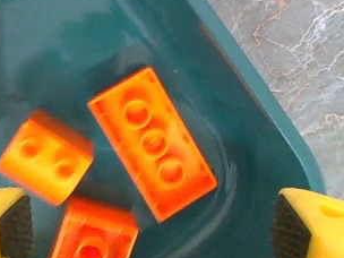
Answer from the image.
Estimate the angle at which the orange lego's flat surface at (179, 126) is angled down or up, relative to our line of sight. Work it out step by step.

Normal (right, down, forward): (0.14, 0.19, -0.97)
Result: 11° down

